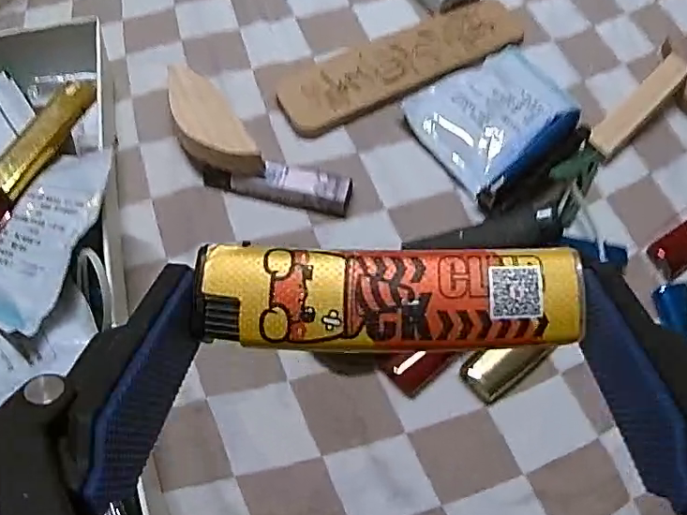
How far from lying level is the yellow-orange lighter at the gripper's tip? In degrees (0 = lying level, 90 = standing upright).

3 degrees

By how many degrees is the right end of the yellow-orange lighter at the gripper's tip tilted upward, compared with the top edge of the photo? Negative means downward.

0

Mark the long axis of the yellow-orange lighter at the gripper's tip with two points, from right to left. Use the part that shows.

584,294 and 196,294

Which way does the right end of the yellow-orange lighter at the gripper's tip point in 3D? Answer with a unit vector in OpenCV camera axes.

[1.00, 0.01, -0.05]

